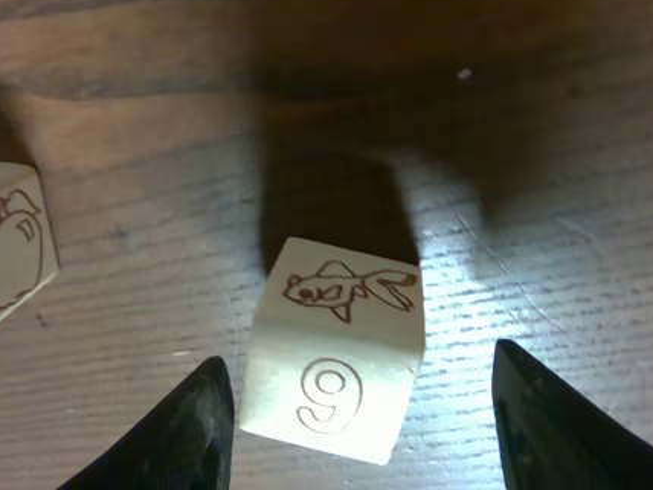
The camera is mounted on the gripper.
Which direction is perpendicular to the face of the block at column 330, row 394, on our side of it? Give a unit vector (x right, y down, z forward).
x=-0.16, y=0.41, z=-0.90
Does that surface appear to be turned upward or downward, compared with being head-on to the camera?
Down
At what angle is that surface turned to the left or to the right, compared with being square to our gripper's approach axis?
6° left
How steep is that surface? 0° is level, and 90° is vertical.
2°
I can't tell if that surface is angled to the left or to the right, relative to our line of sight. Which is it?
Left
